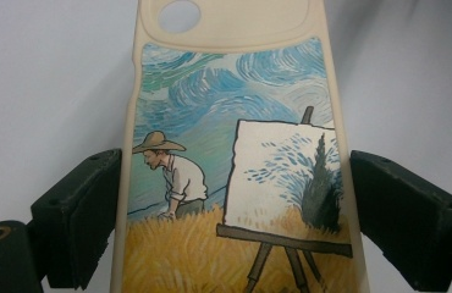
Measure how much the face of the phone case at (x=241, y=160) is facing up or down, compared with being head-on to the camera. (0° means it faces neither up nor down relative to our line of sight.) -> Up by 16 degrees
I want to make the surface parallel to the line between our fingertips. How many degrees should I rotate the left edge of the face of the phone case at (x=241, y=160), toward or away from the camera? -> Turn it away from the camera by 1 degree
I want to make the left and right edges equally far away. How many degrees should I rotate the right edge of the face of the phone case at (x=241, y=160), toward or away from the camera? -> Turn it toward the camera by 7 degrees
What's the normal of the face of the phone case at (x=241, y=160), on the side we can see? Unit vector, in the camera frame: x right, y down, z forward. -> [0.06, -0.32, -0.94]
